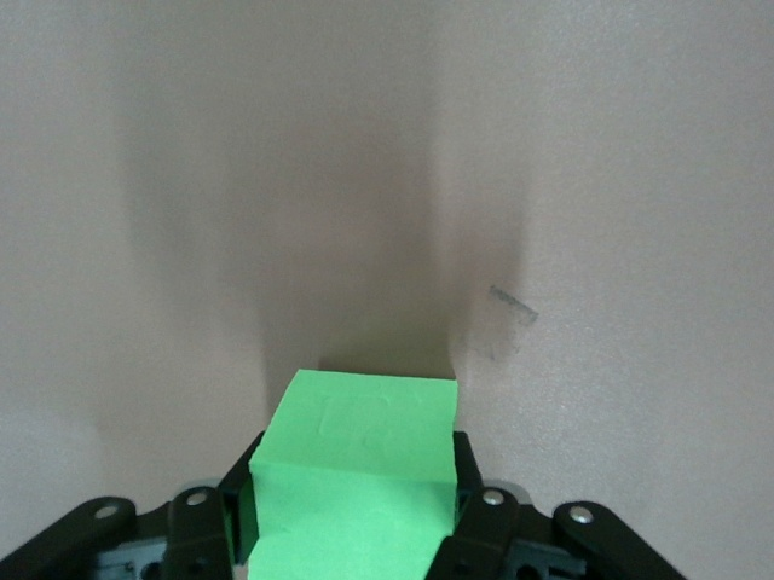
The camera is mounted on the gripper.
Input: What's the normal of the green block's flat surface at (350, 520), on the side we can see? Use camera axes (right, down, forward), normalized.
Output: [-0.09, 0.25, -0.96]
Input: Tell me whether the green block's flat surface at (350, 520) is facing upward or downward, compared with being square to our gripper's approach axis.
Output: Downward
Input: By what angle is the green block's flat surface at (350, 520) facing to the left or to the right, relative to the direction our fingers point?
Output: To the left by 5 deg
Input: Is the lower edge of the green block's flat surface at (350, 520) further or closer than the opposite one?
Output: Further
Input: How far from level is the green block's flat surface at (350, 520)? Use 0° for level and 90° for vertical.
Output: 4 deg
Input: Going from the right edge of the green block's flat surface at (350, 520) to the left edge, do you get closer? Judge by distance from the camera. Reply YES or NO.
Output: NO
